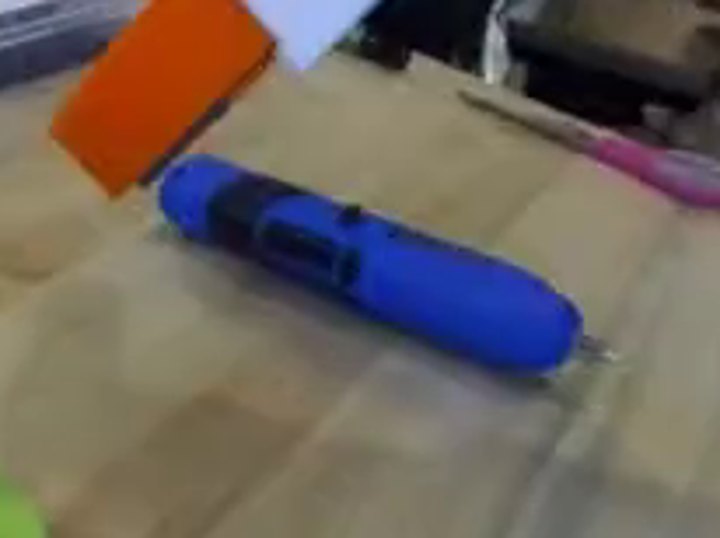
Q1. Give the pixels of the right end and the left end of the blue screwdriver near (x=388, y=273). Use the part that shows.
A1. (x=609, y=366) and (x=163, y=178)

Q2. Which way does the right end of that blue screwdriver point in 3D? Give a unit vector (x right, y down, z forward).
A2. x=0.90, y=0.37, z=-0.22

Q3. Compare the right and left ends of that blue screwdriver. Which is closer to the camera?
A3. The right end.

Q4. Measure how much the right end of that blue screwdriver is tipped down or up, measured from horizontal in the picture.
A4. Down by 23 degrees.

